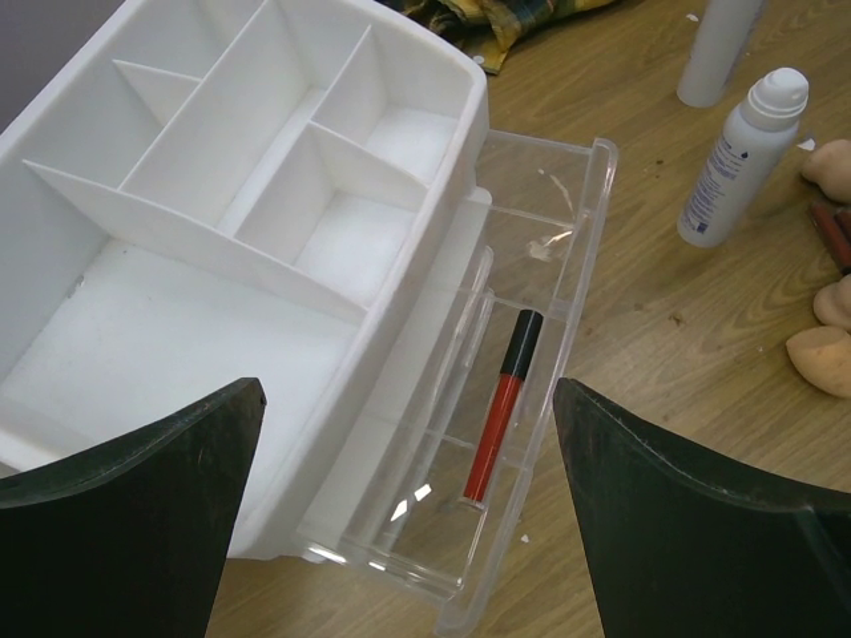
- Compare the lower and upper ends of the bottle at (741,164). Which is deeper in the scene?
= Lower.
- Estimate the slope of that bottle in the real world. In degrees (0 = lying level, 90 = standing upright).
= 86°.
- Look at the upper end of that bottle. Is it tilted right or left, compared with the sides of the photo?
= Right.
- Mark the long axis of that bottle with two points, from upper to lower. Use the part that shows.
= (800,71) and (692,243)
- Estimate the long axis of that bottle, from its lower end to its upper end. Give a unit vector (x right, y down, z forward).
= x=-0.08, y=-0.46, z=-0.88
